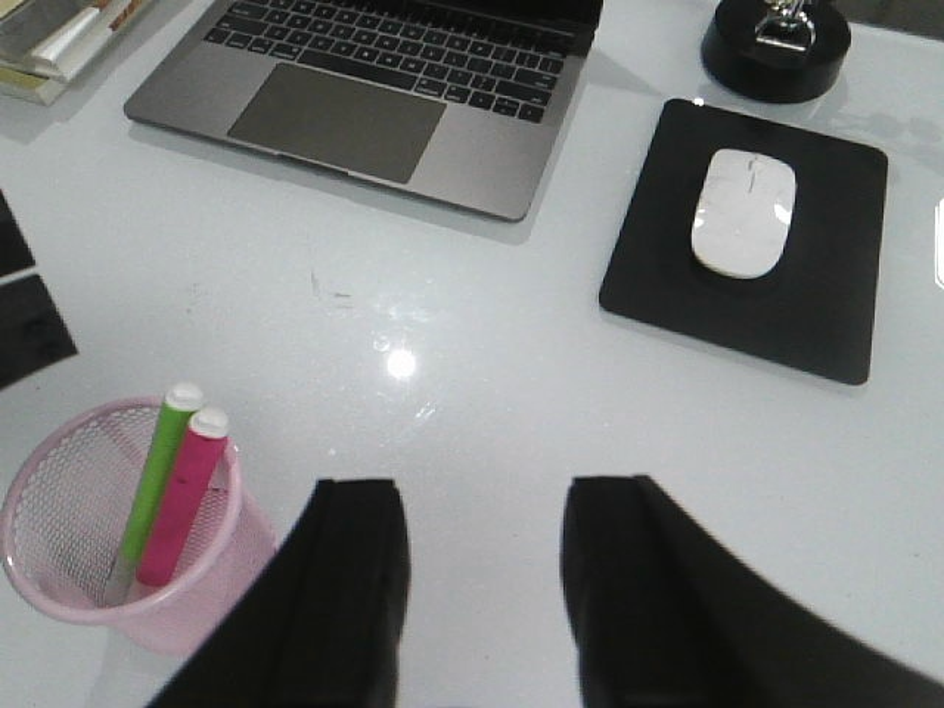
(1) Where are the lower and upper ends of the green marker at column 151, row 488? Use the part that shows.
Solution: column 112, row 605 and column 186, row 382
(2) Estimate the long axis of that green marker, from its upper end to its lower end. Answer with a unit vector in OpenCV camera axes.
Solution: [-0.42, 0.80, 0.43]
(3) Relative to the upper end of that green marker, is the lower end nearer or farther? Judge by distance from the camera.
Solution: farther
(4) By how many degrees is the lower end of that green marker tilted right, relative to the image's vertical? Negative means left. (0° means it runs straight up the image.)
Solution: -18
